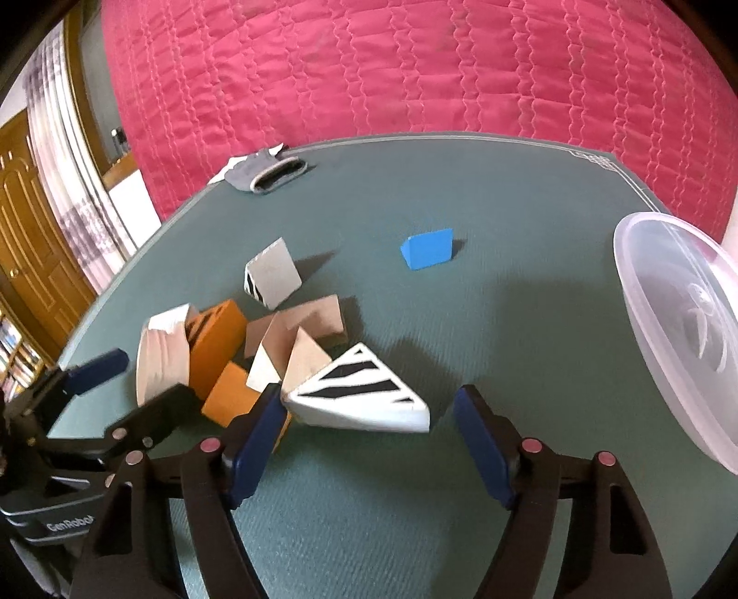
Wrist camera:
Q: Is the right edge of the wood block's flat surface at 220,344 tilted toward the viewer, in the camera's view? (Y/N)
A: N
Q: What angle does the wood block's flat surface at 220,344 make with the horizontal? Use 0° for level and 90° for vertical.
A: 82°
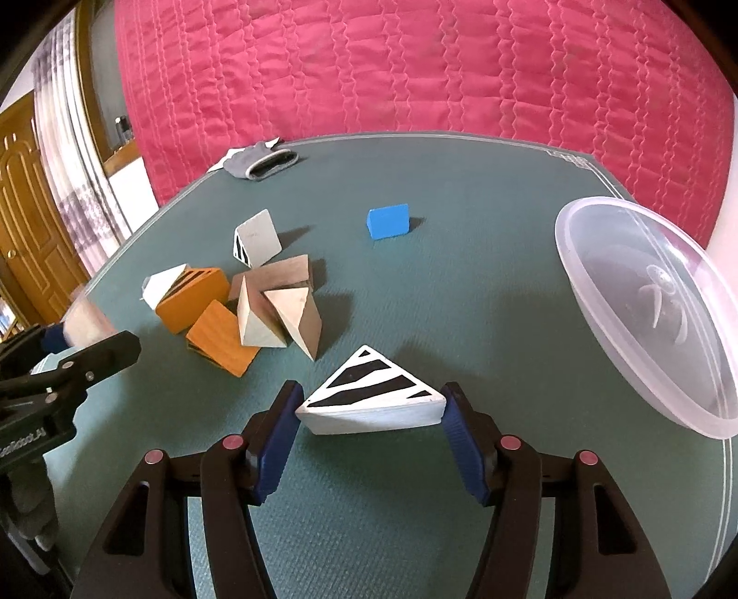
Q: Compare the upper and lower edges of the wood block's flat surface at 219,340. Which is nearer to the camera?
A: the lower edge
